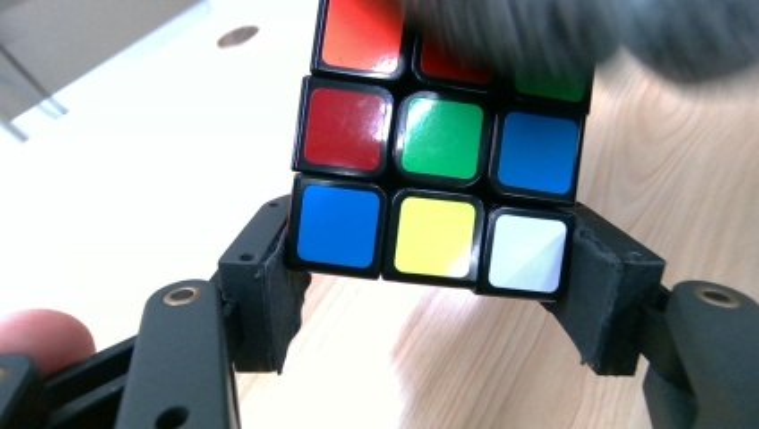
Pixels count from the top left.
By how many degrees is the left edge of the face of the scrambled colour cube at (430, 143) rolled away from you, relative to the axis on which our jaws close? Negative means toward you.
-2

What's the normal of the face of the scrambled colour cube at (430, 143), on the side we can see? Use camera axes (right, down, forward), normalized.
(0.03, 0.07, -1.00)

